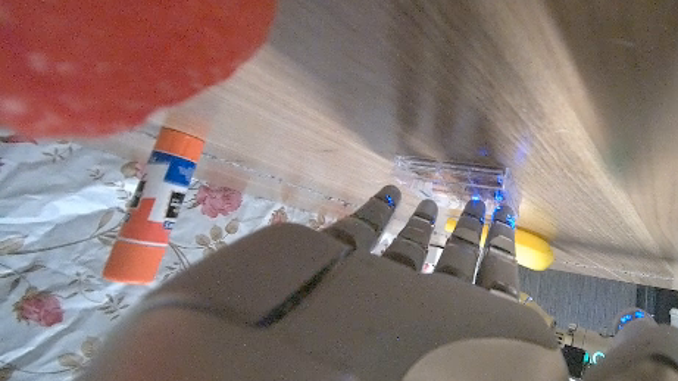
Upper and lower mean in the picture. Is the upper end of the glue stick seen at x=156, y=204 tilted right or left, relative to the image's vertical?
right

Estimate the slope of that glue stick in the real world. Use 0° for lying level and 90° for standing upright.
88 deg

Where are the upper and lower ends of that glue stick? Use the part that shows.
x=184, y=133 and x=124, y=282

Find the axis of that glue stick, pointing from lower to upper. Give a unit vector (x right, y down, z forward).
(0.28, -0.95, 0.13)

